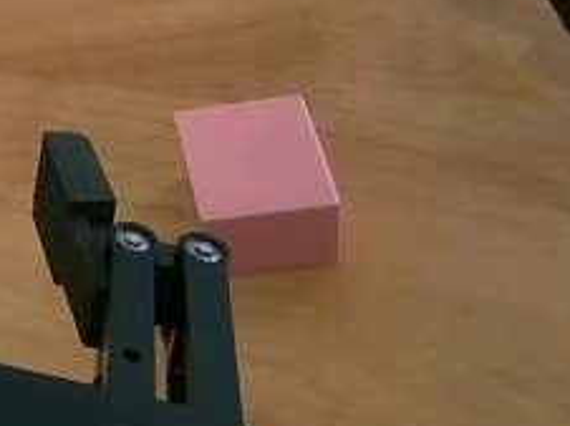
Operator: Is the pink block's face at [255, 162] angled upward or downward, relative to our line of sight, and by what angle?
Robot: 29 deg upward
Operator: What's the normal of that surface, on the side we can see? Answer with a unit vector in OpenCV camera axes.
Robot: x=-0.02, y=-0.45, z=-0.89
